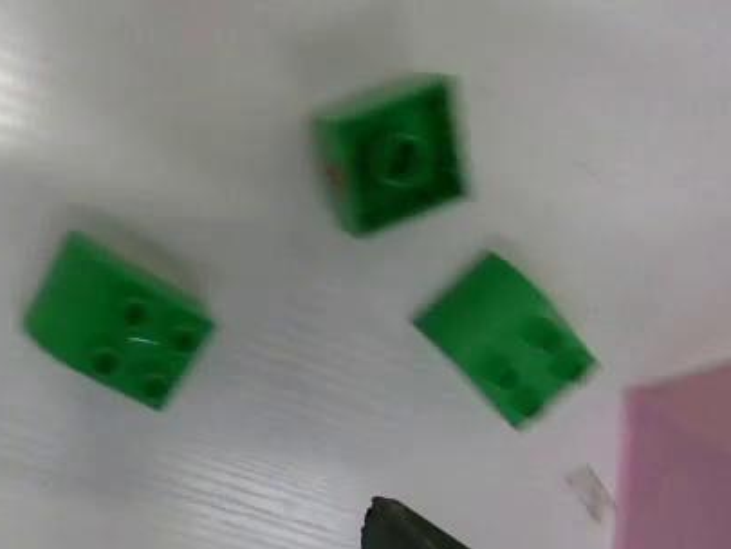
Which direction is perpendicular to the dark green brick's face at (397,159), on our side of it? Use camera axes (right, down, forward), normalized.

(0.35, 0.31, -0.89)

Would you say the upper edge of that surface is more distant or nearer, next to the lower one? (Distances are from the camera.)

nearer

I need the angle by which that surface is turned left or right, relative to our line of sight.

right by 23 degrees

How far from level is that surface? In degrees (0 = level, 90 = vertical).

2 degrees

